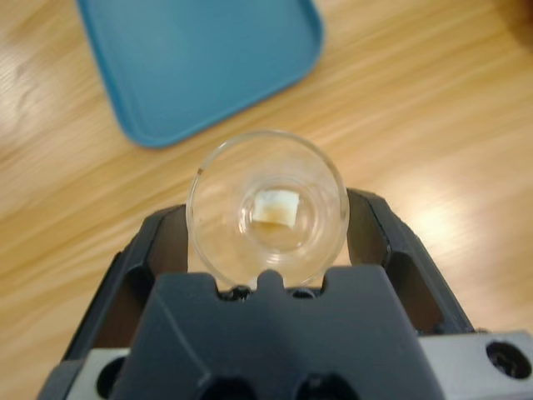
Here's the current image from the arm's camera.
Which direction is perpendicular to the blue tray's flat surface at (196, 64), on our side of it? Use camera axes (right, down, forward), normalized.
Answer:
[-0.17, -0.05, -0.98]
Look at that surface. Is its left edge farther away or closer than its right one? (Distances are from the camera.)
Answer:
farther away
